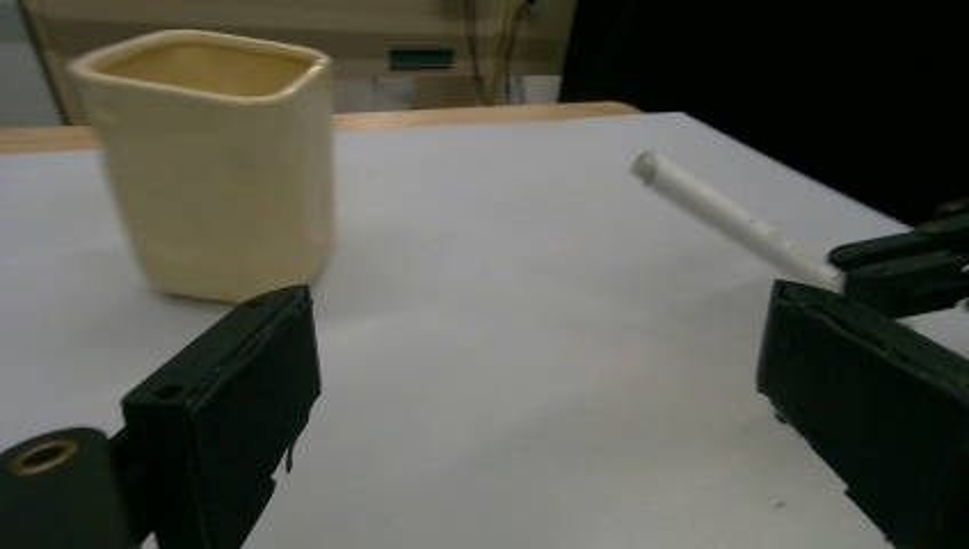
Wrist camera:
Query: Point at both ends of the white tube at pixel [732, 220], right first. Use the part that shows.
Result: [842, 289] and [636, 160]
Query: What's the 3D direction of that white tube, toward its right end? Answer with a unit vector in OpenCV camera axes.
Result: (0.87, 0.45, 0.22)
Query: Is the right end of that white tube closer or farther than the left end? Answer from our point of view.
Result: farther
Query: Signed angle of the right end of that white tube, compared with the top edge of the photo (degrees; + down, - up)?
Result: 32
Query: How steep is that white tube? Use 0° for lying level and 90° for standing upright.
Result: 20°
